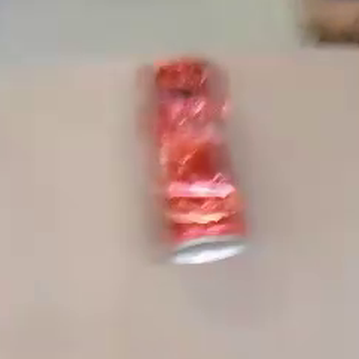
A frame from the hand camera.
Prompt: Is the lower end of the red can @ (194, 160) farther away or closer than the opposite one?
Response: closer

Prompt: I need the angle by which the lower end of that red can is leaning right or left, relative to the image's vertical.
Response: 6° right

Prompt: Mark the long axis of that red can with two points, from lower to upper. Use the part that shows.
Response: (207, 261) and (185, 58)

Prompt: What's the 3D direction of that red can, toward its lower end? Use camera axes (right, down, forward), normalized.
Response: [0.11, 0.92, -0.37]

